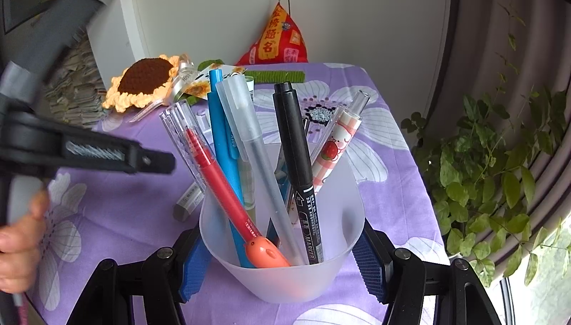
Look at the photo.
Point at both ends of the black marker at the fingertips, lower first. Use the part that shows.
315,263 and 282,82

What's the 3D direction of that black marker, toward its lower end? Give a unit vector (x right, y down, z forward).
x=0.19, y=0.93, z=0.31

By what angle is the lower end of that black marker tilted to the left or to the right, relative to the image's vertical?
To the right by 10 degrees.

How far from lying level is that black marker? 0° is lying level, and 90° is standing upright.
62 degrees.

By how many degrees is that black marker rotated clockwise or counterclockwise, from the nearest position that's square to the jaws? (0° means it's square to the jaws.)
Counterclockwise by 11 degrees.

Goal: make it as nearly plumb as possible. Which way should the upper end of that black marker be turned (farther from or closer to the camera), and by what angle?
Turn it closer to the camera by 26 degrees.

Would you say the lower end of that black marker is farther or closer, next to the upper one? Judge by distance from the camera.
Farther.

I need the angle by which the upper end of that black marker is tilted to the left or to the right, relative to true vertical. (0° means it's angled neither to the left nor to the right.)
To the left by 11 degrees.

